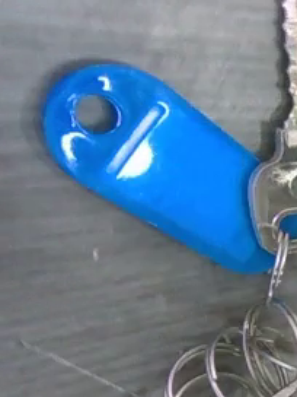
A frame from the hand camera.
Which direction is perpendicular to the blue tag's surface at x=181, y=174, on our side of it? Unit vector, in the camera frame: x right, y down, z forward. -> (0.39, 0.22, -0.89)
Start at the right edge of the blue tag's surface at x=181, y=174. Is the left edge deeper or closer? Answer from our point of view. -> closer
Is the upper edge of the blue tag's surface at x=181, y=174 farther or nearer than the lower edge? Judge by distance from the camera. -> nearer
